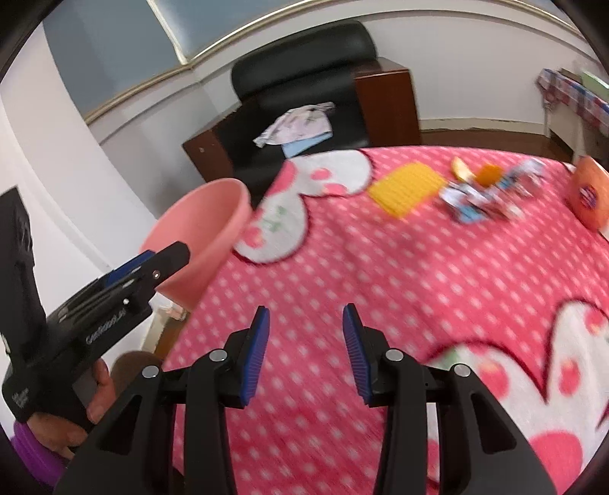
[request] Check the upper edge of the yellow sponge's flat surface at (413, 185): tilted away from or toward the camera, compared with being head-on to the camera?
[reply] away
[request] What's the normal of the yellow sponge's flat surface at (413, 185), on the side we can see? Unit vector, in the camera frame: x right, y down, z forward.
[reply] (-0.32, -0.52, -0.79)
